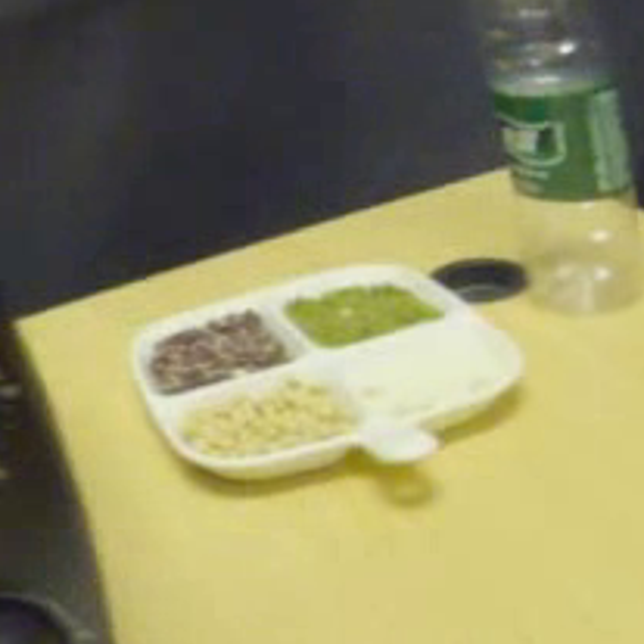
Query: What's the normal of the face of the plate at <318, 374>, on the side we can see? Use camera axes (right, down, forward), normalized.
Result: x=-0.14, y=-0.87, z=-0.47
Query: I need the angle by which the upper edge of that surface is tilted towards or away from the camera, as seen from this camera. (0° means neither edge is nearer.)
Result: 58 degrees away from the camera
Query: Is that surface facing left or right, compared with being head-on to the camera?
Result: Left
